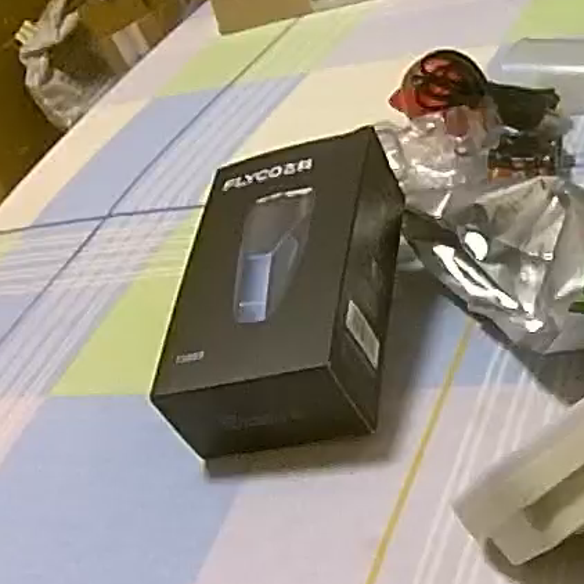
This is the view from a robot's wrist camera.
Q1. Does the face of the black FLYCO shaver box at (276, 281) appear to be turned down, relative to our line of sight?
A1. no

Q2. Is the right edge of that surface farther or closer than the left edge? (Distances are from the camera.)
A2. closer

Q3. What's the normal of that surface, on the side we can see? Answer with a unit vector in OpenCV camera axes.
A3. (-0.44, -0.63, -0.65)

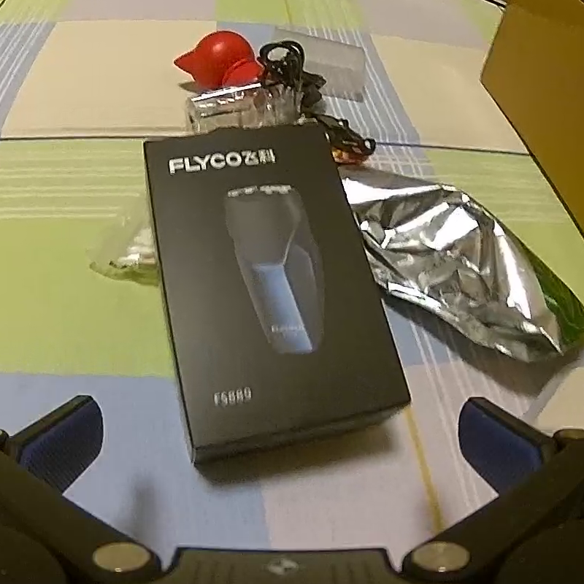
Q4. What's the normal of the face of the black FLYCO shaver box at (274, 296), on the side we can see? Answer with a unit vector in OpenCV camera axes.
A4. (0.18, -0.38, -0.91)

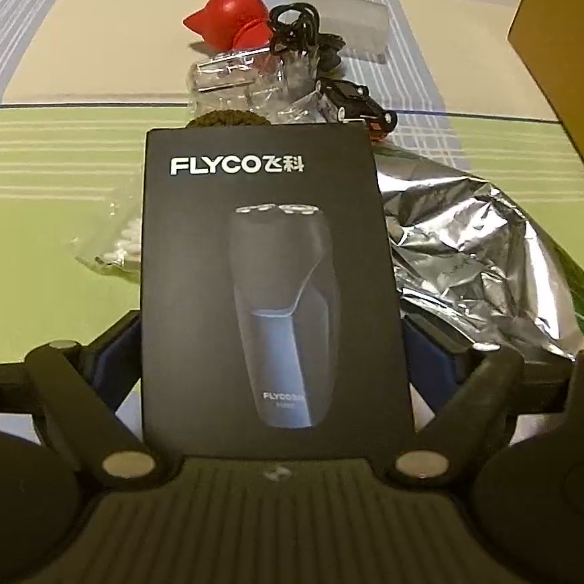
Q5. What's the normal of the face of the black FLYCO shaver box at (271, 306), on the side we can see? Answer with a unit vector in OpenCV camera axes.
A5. (0.04, -0.35, -0.94)

